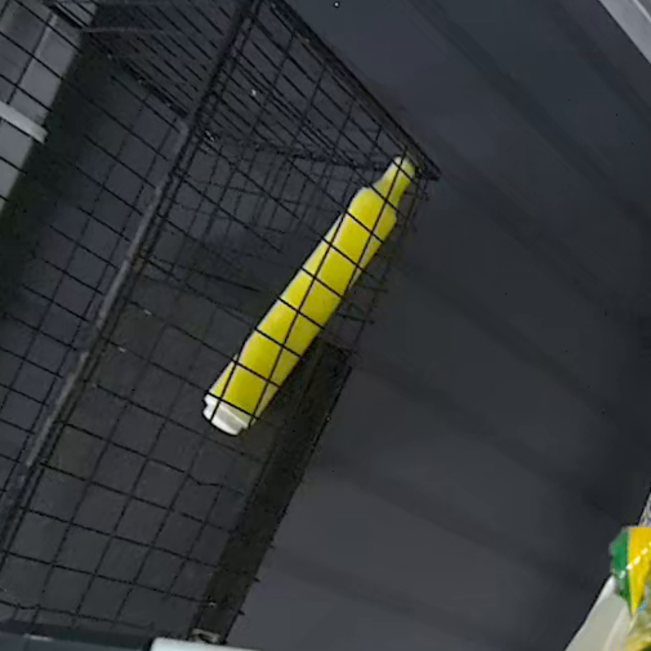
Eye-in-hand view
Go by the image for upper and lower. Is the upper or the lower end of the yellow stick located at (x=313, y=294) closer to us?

the lower end

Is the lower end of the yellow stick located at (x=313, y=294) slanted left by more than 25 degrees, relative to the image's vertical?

yes

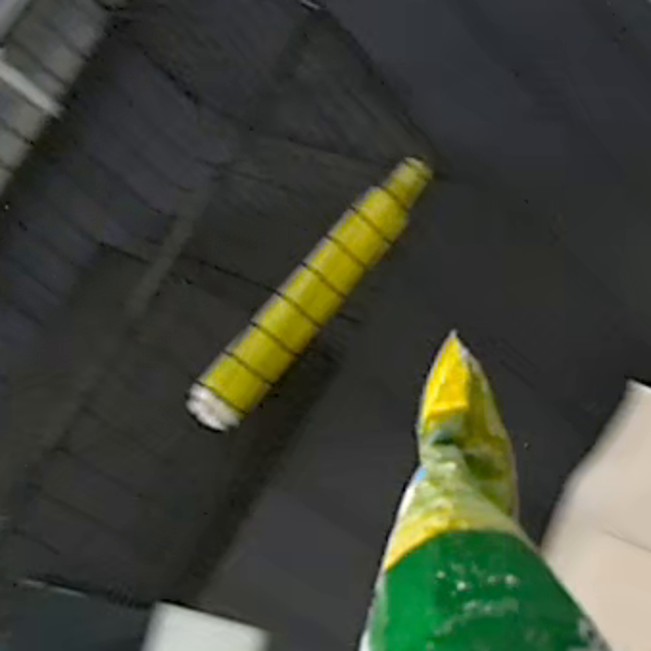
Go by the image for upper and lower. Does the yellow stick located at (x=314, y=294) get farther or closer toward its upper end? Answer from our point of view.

farther

